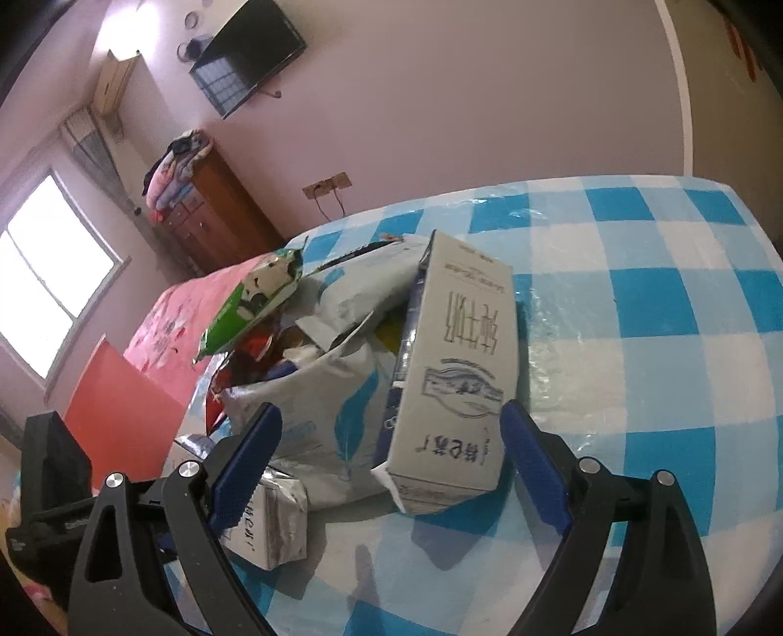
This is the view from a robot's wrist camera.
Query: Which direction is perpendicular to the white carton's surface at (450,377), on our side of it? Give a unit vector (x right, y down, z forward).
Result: x=0.30, y=-0.49, z=-0.82
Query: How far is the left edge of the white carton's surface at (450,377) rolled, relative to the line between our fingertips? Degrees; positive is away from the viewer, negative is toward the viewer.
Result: -17
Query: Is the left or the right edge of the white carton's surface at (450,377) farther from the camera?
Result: the right edge
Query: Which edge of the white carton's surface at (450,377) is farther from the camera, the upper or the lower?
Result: the upper edge
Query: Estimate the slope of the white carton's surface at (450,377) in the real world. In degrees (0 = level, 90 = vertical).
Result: 45 degrees
